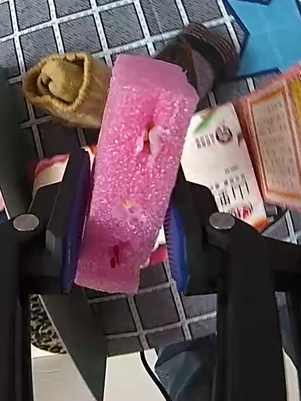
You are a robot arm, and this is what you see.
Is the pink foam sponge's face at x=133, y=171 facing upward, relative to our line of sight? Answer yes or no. no
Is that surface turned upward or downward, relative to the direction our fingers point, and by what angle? 6° upward
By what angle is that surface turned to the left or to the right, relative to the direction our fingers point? 3° to the left
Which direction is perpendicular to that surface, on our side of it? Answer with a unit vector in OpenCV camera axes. [0.03, 0.52, -0.86]
